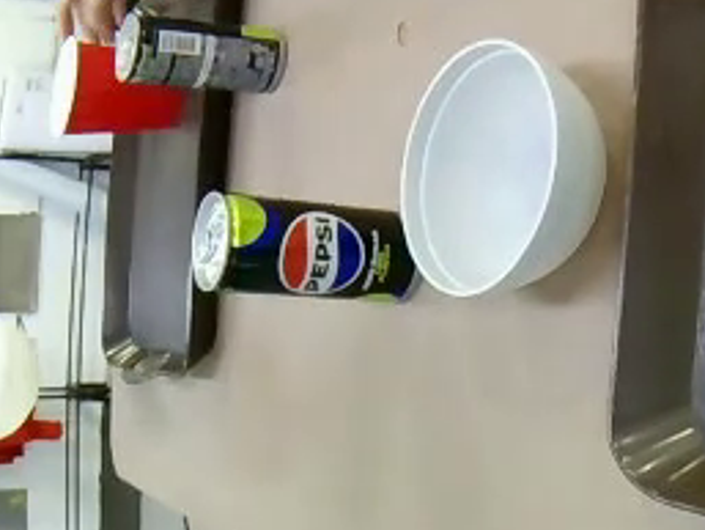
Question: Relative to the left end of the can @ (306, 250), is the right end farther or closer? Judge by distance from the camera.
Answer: farther

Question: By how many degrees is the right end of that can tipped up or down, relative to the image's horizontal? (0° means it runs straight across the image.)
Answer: 4° down

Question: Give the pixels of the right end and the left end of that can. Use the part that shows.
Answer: (418, 260) and (193, 242)

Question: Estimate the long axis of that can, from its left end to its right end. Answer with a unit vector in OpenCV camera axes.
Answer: (0.89, 0.08, 0.45)

